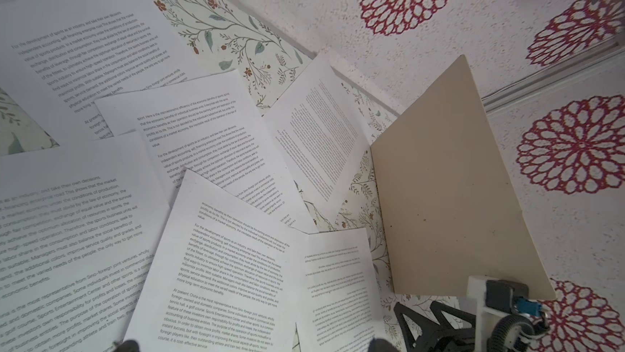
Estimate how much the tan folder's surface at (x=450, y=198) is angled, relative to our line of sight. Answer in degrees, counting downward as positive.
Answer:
-4
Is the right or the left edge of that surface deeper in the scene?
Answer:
The left edge
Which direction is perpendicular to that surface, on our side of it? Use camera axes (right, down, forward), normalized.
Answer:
(-0.91, -0.08, -0.41)
